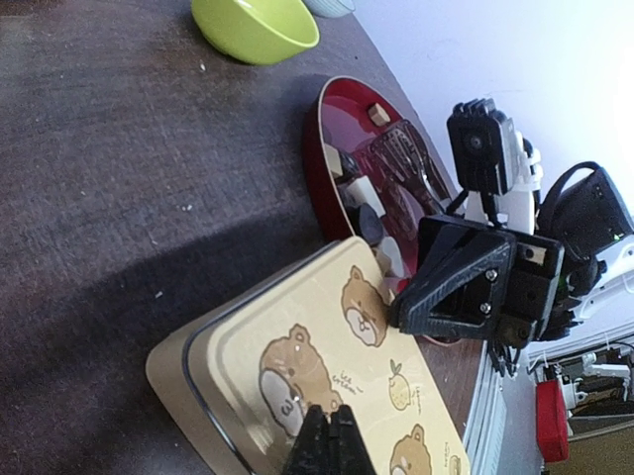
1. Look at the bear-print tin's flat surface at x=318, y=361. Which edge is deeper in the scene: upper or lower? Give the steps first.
Normal (right, down, forward): [0.74, -0.35, -0.58]
Result: Upper.
